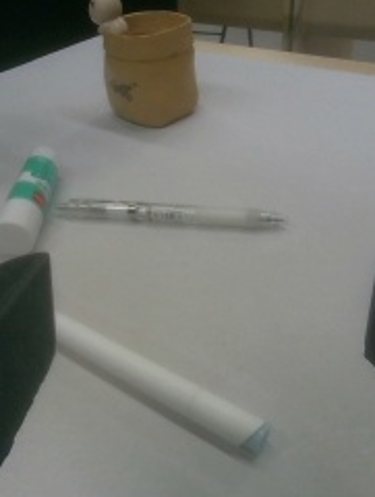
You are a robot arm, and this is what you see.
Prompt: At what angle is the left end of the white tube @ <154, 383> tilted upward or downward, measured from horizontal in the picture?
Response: 29 degrees upward

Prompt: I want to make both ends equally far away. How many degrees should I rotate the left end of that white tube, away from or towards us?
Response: Turn it 30 degrees towards us

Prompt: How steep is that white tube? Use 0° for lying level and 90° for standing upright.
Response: 3 degrees

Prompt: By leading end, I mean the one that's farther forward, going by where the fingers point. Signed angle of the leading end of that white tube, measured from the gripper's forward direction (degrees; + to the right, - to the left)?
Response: -53

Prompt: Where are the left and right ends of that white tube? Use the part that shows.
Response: <49, 325> and <264, 443>

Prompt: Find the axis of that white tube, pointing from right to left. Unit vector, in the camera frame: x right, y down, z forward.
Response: [-0.82, -0.27, 0.51]

